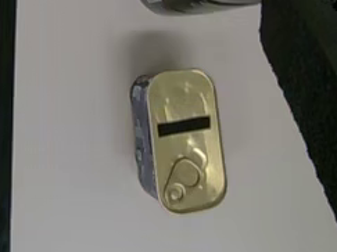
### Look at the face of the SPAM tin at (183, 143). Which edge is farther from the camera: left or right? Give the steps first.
Normal (right, down, forward): (0.36, 0.09, -0.93)
Result: The right edge

